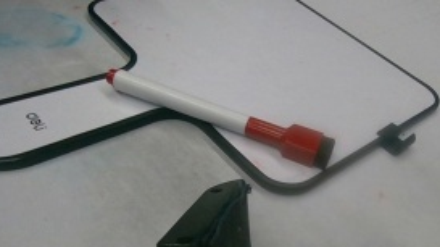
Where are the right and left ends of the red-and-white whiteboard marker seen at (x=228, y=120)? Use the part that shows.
(x=330, y=156) and (x=106, y=76)
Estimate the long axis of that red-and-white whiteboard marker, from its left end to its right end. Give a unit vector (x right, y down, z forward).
x=0.89, y=0.30, z=-0.35
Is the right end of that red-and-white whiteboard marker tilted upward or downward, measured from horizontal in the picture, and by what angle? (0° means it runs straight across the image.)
Downward by 20 deg
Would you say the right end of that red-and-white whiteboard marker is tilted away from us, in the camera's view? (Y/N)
N
